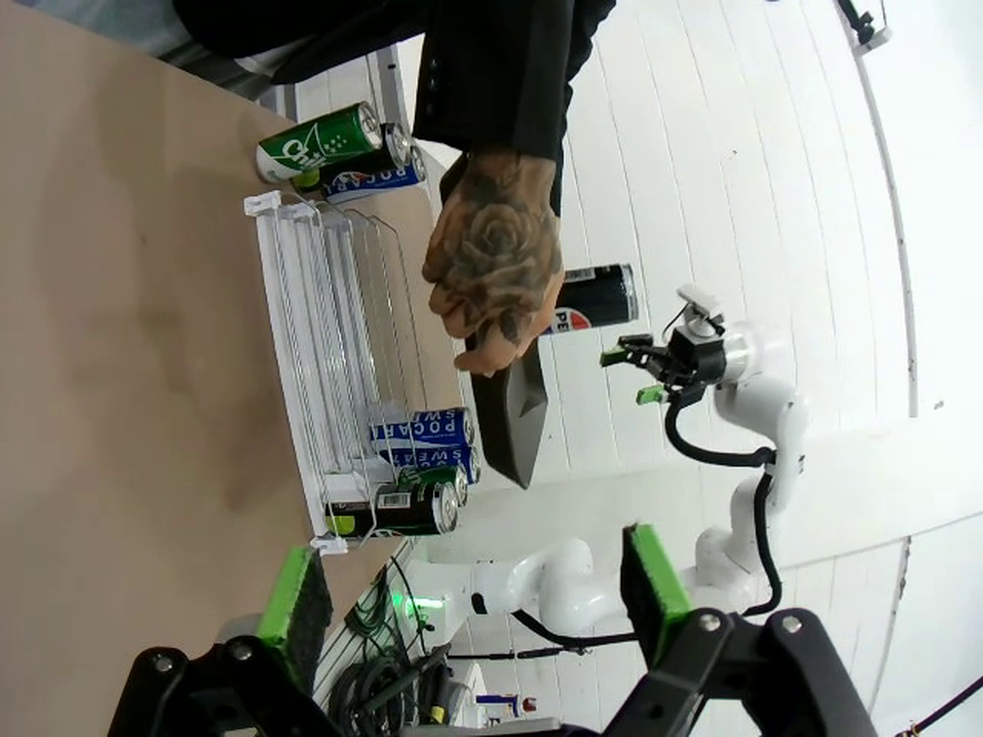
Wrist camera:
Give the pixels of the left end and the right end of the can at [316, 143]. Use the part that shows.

[257, 169] and [377, 120]

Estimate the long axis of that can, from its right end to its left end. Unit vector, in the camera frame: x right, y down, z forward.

[-0.94, 0.18, 0.27]

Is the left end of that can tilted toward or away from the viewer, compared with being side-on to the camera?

away from the viewer

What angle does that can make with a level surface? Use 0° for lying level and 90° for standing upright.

85°

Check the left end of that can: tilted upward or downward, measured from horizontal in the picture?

downward

